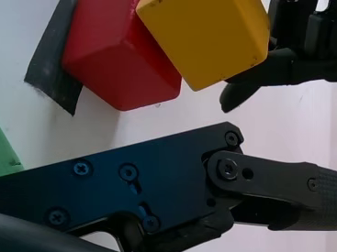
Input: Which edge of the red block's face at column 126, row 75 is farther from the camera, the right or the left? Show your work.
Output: Normal (right, down, forward): x=-0.20, y=0.85, z=-0.48
Result: left
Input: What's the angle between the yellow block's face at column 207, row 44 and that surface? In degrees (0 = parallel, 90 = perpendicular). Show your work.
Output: Normal (right, down, forward): x=-0.20, y=0.63, z=-0.75
Other normal: x=-0.20, y=0.85, z=-0.48
Result: 20 degrees
